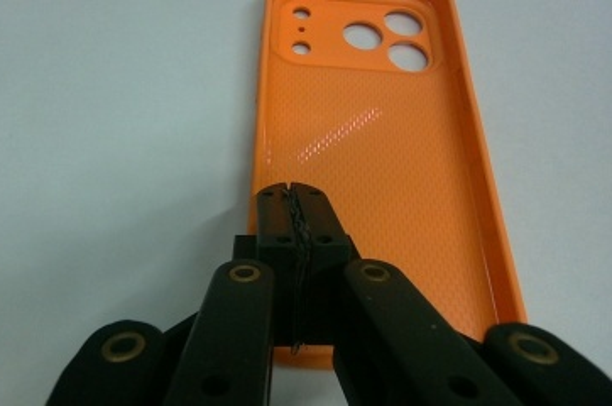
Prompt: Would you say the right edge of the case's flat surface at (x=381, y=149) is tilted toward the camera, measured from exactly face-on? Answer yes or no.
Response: No

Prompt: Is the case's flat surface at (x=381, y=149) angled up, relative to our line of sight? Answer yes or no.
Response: Yes

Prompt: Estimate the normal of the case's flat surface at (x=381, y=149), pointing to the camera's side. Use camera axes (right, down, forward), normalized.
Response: [0.17, -0.42, -0.89]

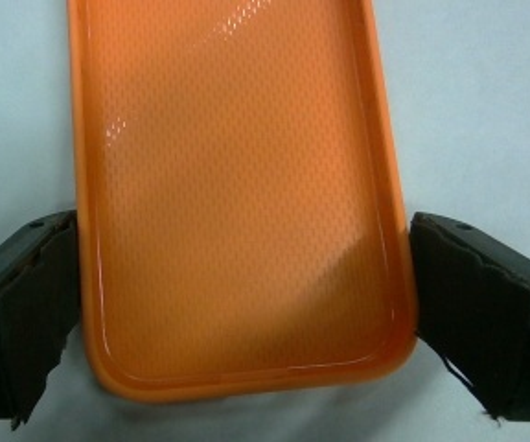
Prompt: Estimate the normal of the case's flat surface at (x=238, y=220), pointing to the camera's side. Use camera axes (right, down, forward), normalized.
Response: [0.13, -0.13, -0.98]

